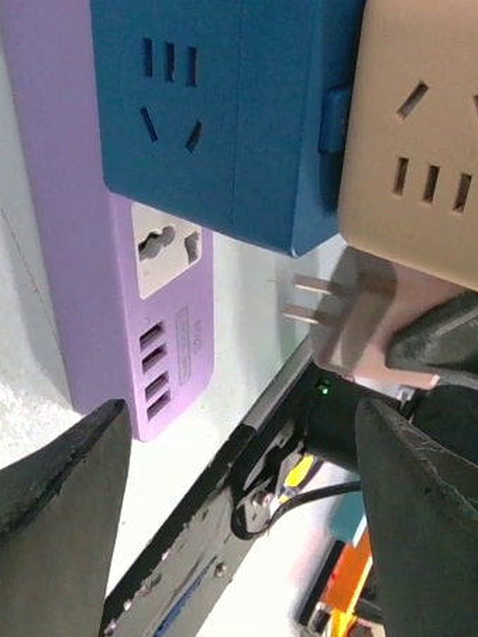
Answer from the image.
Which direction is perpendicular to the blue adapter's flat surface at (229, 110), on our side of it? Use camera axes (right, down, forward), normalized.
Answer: [-0.60, 0.39, -0.70]
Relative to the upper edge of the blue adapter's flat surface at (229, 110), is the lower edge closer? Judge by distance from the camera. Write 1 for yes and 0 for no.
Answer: 0
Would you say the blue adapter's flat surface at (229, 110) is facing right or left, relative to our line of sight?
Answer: Left
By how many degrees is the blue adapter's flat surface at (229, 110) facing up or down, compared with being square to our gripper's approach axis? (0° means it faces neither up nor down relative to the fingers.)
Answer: 20° up
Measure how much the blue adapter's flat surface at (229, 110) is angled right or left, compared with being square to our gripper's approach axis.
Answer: 38° left
